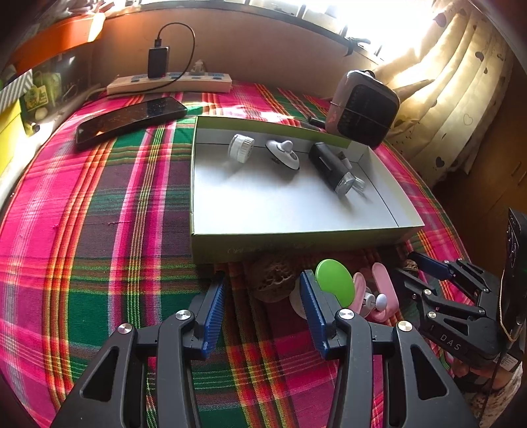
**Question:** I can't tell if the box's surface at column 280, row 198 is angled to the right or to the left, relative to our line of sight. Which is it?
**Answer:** Right.

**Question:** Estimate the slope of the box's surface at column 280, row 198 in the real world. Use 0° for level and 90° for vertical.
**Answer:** 1 deg.

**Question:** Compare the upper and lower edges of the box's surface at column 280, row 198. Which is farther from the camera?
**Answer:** Upper.

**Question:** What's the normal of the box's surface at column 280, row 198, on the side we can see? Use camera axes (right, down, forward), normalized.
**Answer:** x=0.26, y=-0.60, z=-0.75

